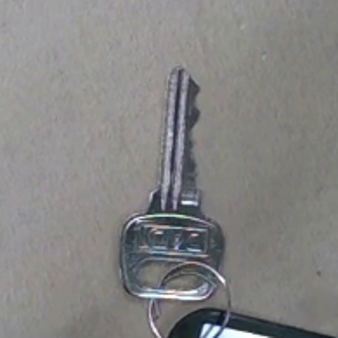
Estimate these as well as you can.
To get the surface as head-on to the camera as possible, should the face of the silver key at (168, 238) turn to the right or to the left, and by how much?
turn it to the left by 4°

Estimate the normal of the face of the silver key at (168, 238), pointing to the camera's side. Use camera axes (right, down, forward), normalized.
x=0.07, y=0.01, z=-1.00

